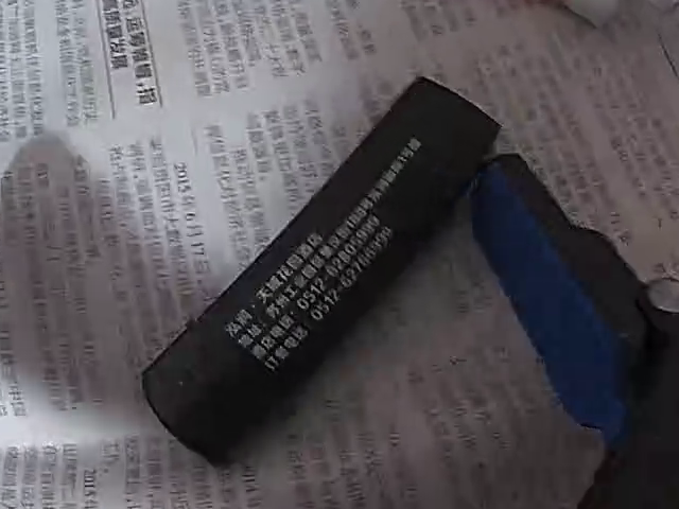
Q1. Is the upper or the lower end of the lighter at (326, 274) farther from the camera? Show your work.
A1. Ends: lower (173, 436); upper (463, 97)
Axis, upper to lower (right, down, forward): (-0.62, 0.76, -0.18)
Result: the upper end

